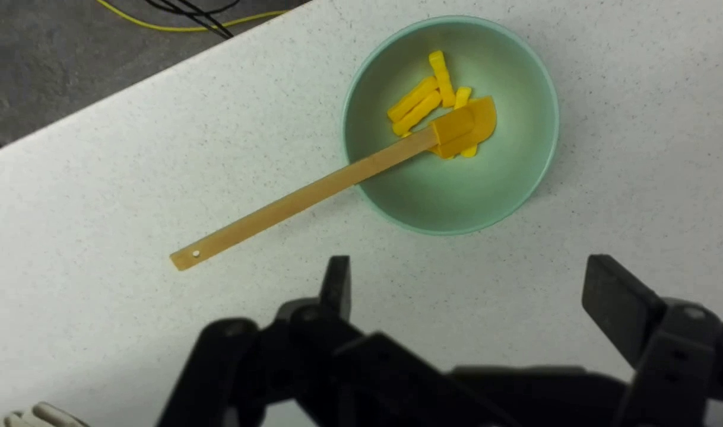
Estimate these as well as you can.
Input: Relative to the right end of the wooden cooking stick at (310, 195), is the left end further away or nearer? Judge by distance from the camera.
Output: Nearer
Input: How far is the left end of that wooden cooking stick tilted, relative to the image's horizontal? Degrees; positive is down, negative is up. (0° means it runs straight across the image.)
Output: 27
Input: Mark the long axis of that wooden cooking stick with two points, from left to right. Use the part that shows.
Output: (173, 263) and (435, 132)
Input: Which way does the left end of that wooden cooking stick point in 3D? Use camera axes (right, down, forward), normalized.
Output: (-0.84, 0.46, -0.30)
